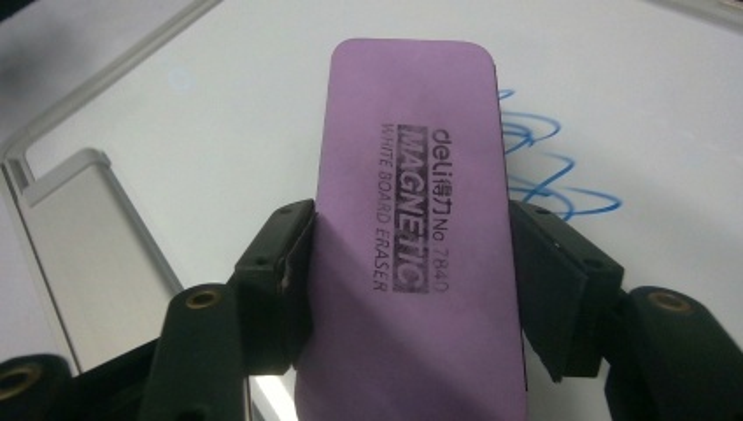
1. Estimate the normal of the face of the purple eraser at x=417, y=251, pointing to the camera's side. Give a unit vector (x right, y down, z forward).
[-0.05, -0.32, -0.95]
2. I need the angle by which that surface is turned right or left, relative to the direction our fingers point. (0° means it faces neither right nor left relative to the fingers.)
4° left
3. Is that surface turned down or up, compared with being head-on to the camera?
Up
